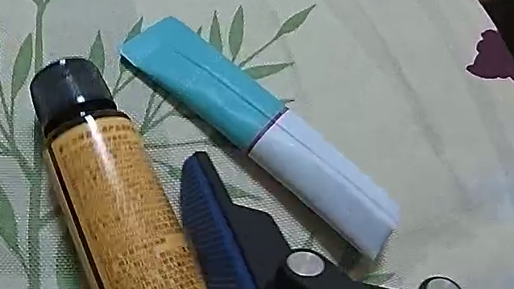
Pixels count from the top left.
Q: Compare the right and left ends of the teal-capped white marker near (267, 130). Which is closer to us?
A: Right.
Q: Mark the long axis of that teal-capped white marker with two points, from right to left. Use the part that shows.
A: (390, 239) and (138, 24)
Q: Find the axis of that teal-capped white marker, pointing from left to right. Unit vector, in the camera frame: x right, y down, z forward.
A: (0.75, 0.64, -0.18)
